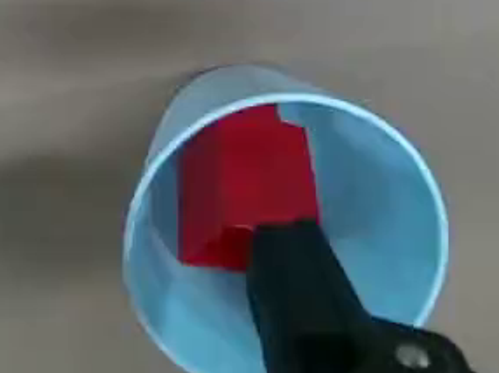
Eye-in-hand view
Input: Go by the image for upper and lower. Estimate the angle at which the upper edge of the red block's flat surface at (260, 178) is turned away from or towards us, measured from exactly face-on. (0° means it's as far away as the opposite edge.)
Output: 30° away.
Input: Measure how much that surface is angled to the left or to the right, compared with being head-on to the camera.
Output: 17° right.
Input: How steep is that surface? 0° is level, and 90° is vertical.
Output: 50°.
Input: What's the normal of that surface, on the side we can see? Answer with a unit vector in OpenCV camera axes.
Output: [0.24, -0.47, -0.85]
